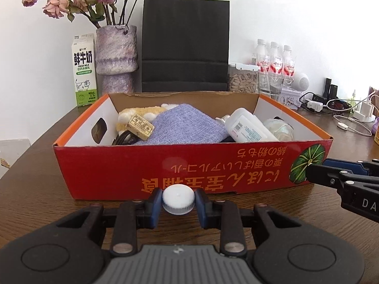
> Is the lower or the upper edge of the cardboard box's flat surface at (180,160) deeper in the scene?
the lower edge
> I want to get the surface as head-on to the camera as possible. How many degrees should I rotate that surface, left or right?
turn it 7° left
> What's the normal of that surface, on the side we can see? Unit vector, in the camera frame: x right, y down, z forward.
x=0.14, y=0.50, z=-0.86
